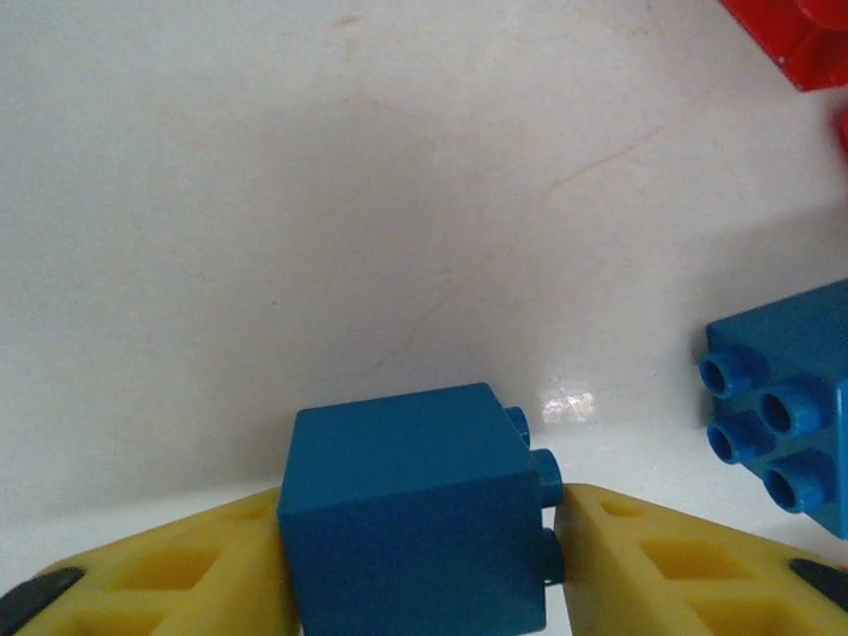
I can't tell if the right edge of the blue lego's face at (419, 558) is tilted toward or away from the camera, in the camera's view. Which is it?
away
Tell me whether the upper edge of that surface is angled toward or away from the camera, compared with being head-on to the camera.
toward
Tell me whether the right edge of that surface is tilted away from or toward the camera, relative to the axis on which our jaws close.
away
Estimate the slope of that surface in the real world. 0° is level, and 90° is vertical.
3°
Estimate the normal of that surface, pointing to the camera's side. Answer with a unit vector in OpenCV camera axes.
[0.14, 0.24, -0.96]
